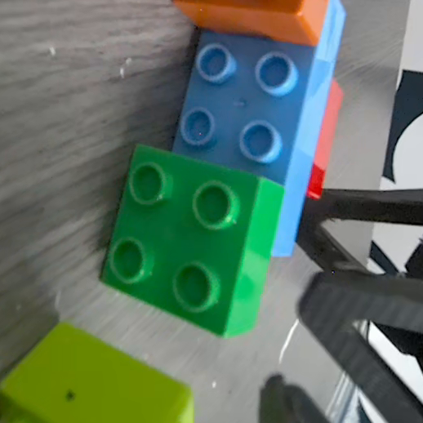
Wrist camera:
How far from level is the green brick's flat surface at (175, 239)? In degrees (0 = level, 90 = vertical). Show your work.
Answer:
Normal (right, down, forward): x=-0.36, y=0.02, z=-0.93
Up: x=0.90, y=0.26, z=-0.35
Result: 90°
